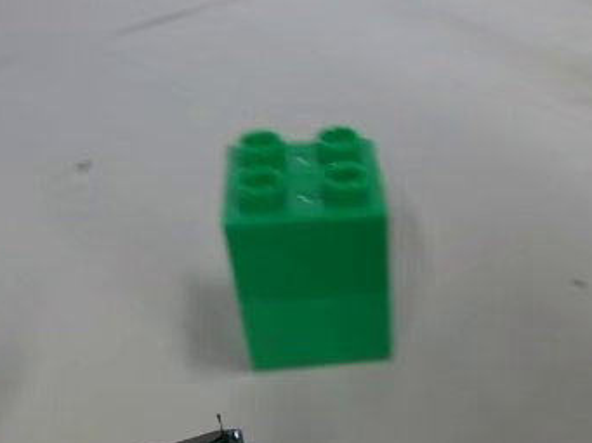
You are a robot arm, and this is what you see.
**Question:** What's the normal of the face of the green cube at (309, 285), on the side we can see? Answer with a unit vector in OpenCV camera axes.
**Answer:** (0.05, 0.48, -0.87)

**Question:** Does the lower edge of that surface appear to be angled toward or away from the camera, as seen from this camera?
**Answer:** Away from the camera

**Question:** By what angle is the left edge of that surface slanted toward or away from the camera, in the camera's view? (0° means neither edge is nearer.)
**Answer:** 5 degrees toward the camera

